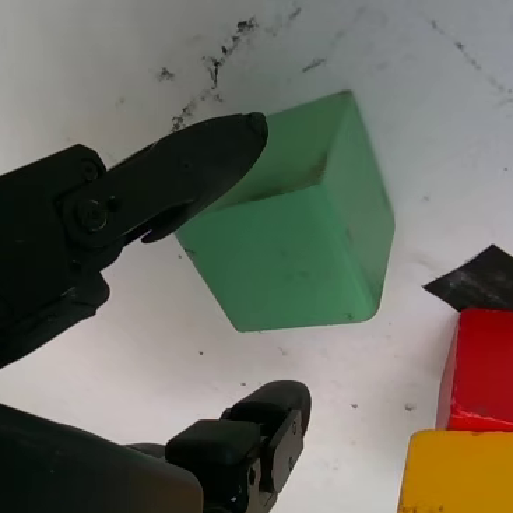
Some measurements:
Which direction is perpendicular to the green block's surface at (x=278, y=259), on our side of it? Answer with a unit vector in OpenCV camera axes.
x=-0.27, y=0.65, z=-0.71
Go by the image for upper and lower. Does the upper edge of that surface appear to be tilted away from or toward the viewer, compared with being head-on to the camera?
toward
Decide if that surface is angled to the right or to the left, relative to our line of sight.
left
